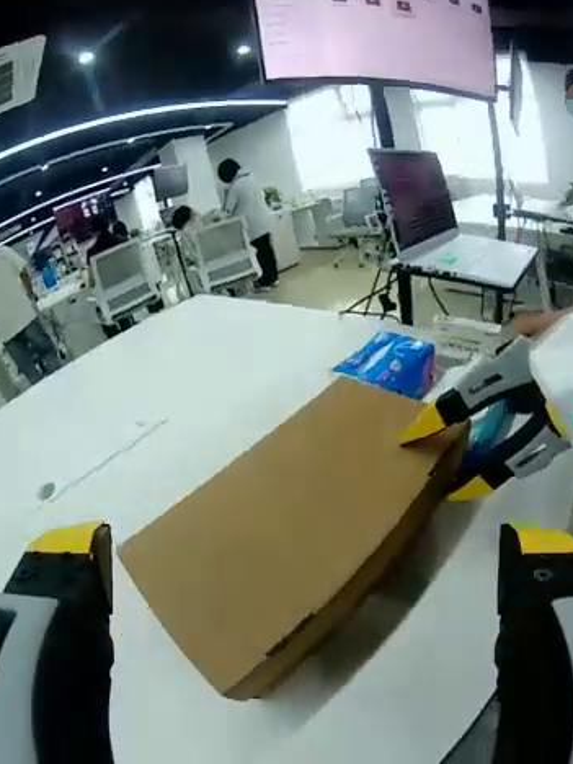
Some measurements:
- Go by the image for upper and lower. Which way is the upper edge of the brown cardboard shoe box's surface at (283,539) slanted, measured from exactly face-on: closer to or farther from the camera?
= Farther from the camera
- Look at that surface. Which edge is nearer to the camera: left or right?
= The right edge
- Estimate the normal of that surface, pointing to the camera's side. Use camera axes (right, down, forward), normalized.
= [-0.18, -0.82, -0.55]
